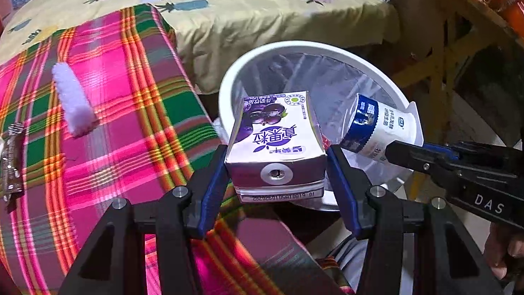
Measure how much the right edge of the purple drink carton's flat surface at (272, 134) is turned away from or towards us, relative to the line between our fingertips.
6° towards
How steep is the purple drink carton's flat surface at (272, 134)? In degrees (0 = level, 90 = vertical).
21°
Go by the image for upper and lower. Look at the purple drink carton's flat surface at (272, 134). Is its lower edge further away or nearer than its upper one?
nearer
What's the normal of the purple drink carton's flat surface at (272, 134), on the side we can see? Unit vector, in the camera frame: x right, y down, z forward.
[-0.14, -0.73, -0.67]
